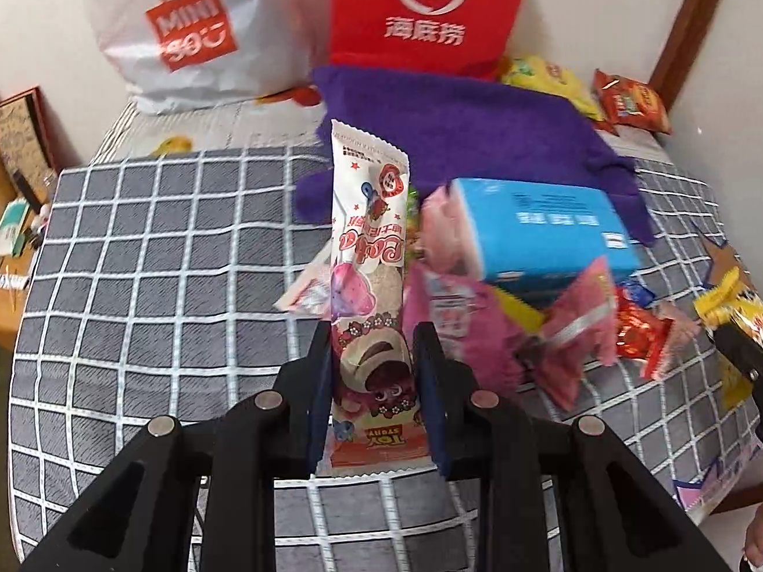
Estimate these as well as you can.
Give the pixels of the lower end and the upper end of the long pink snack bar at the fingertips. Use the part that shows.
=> [375, 470] and [365, 118]
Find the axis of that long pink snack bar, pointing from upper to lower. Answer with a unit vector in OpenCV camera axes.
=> [0.04, 0.96, -0.27]
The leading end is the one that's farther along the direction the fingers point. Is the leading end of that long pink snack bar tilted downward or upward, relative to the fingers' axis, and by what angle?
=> Up by 52°
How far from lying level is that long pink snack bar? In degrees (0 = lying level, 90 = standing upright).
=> 15°
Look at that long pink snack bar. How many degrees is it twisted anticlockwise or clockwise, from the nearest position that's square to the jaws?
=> Anticlockwise by 2°
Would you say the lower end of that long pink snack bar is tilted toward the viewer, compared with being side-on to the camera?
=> Yes
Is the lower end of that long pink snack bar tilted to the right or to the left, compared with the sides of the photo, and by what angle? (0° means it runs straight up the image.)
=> Right by 2°
